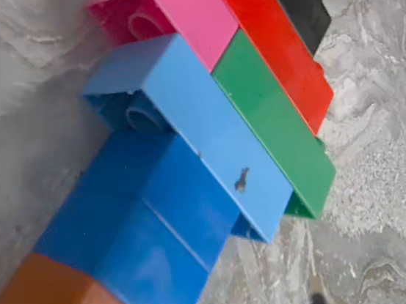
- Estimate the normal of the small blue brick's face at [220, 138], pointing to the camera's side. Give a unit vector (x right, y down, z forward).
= (0.67, 0.02, -0.74)
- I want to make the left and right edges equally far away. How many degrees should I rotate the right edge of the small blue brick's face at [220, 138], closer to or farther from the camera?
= Turn it 44 deg closer to the camera.
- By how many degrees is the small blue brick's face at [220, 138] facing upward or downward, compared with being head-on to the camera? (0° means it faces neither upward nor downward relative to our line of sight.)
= 0 deg.
